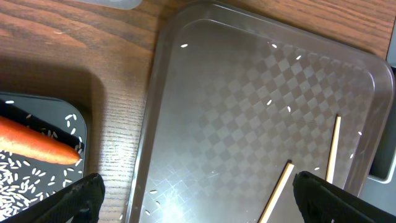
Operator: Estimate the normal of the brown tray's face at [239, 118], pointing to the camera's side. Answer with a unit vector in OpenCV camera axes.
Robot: x=0.20, y=0.17, z=-0.96
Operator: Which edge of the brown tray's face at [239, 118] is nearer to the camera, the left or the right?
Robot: the left edge
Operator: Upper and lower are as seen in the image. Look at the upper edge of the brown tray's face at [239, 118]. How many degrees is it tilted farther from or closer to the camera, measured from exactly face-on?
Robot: closer to the camera by 13 deg
